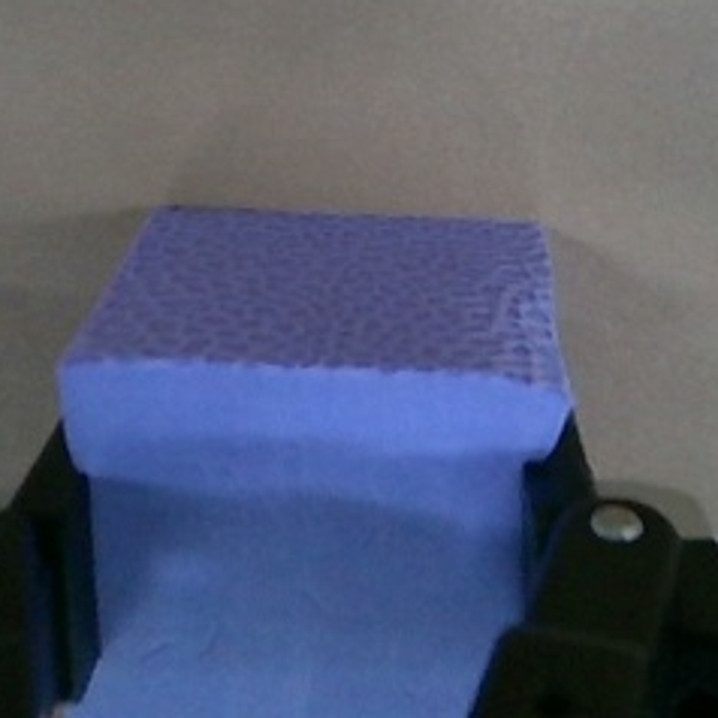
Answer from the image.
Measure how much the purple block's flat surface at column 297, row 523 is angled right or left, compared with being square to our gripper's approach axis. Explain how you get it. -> Normal (right, down, forward): [-0.04, 0.40, -0.92]
Fingers: [0.02, -0.40, 0.91]
Result: Left by 1 degree.
